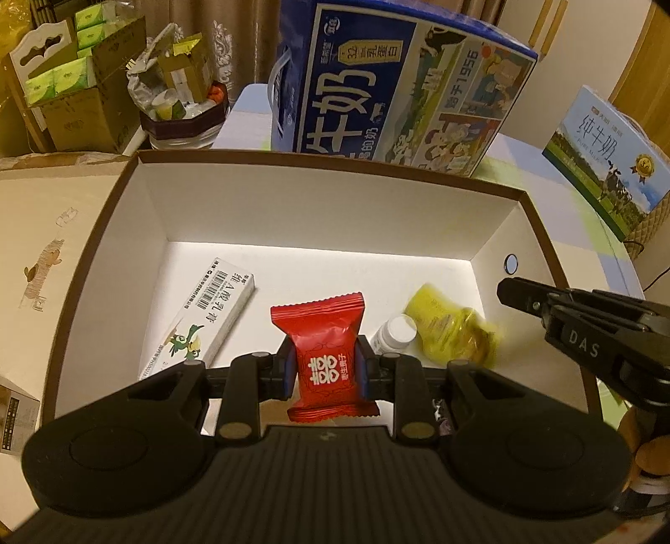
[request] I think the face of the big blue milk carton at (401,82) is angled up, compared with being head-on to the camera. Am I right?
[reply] No
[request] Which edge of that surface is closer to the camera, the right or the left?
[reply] Left
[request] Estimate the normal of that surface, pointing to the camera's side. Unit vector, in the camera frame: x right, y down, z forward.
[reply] [0.33, 0.84, -0.43]
